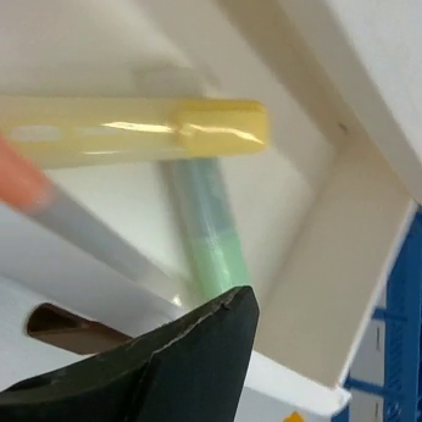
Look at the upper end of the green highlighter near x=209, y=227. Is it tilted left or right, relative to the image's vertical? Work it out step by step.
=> Ends: upper x=191, y=158; lower x=227, y=294
Result: left
